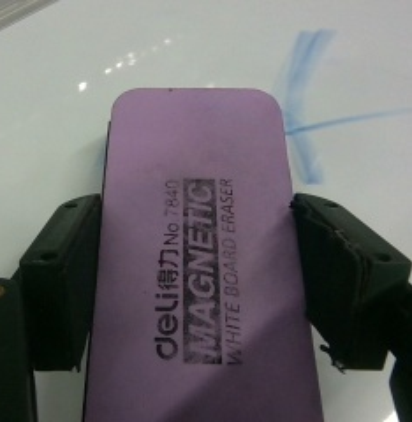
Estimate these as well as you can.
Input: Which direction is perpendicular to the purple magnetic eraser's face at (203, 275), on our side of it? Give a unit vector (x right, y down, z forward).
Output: [0.10, -0.40, -0.91]
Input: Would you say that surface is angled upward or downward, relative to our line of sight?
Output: upward
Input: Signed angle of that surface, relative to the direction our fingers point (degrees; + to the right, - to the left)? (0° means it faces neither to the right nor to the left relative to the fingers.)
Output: -1
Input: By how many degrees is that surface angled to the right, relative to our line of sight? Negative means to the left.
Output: 6
